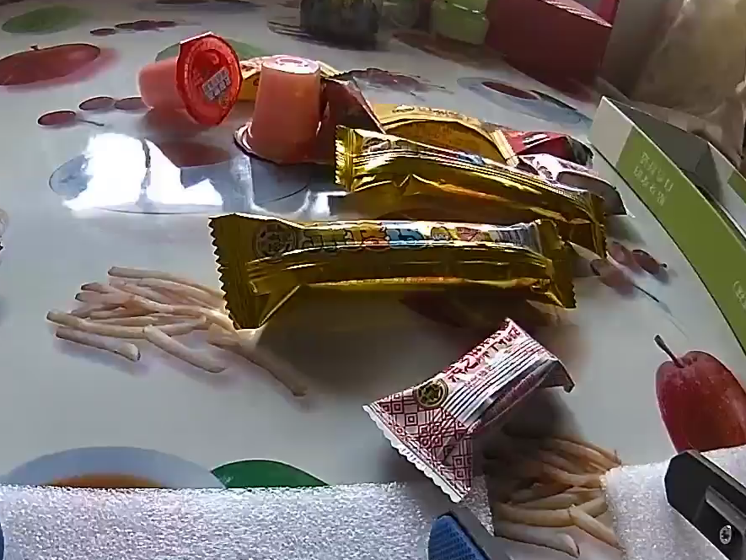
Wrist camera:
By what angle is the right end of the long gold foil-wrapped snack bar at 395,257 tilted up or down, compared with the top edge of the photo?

0 degrees

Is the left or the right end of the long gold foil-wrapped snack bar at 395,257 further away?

the right end

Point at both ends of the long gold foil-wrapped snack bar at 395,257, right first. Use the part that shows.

574,260 and 213,263

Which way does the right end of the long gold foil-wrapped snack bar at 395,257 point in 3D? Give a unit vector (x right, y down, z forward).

(0.94, -0.03, 0.35)

